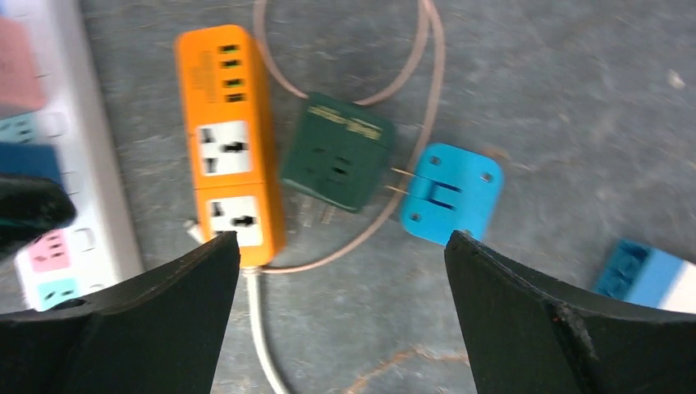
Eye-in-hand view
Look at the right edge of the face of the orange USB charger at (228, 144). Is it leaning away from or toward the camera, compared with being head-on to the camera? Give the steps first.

Normal (right, down, forward): x=-0.11, y=0.09, z=-0.99
Result: Toward the camera.

